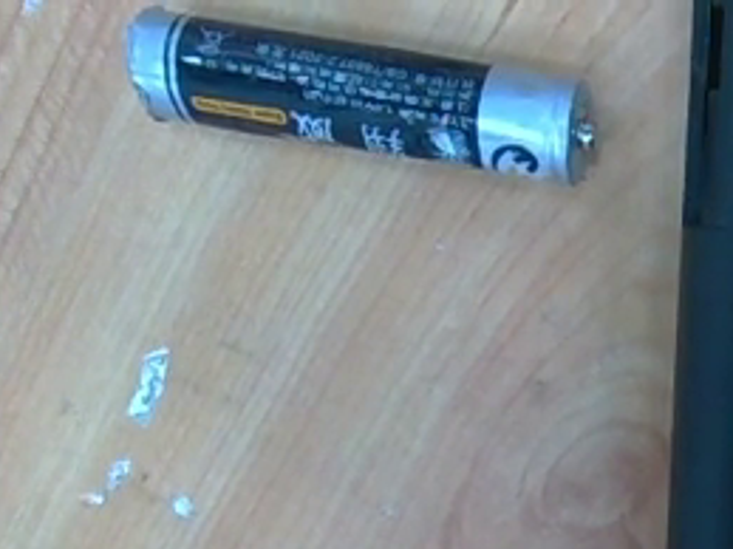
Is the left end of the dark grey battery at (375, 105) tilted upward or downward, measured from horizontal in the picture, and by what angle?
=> up by 7°
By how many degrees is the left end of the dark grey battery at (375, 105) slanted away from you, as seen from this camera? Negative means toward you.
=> 20
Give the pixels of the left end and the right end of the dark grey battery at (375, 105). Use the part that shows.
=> (131, 75) and (592, 131)
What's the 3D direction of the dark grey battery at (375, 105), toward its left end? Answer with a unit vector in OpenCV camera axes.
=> (-0.94, -0.06, 0.34)
